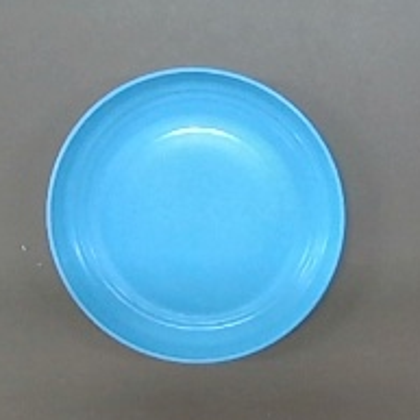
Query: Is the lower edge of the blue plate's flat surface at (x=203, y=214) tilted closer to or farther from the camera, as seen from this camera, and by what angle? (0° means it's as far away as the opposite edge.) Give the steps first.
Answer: Normal (right, down, forward): x=-0.07, y=0.12, z=-0.99
Result: 7° farther from the camera.
